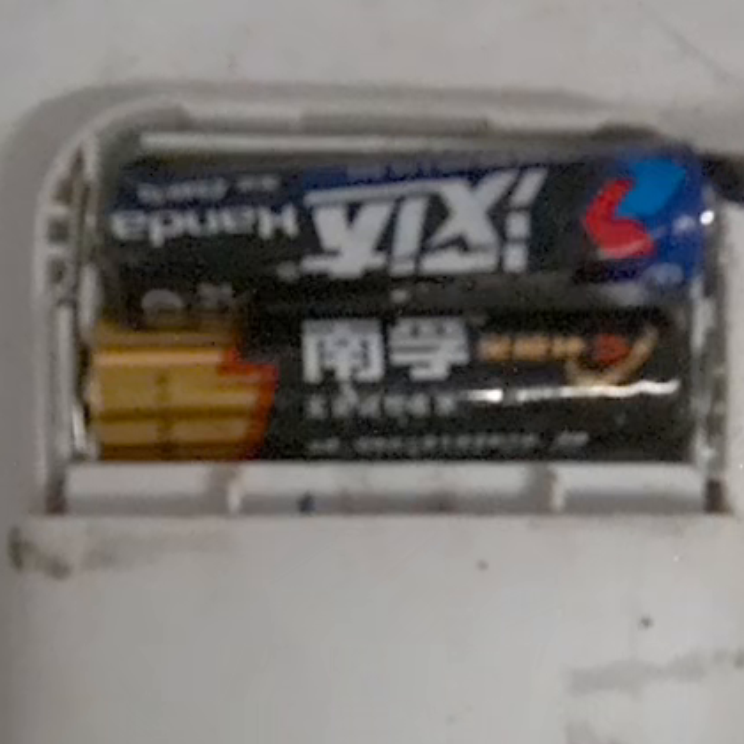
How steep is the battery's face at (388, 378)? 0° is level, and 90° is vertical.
1°
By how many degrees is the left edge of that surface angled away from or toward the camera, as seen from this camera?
Toward by 4°
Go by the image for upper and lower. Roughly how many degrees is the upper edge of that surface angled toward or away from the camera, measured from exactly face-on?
Away by 6°
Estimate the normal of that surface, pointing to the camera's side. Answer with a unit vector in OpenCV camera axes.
(0.06, -0.11, -0.99)
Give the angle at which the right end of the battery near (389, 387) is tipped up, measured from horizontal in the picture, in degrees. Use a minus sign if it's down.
1
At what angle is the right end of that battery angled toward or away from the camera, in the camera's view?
Away by 4°
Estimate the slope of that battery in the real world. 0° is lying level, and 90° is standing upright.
0°
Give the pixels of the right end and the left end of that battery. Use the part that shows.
(697, 380) and (84, 394)
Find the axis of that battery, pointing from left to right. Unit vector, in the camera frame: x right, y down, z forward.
(1.00, -0.02, 0.06)
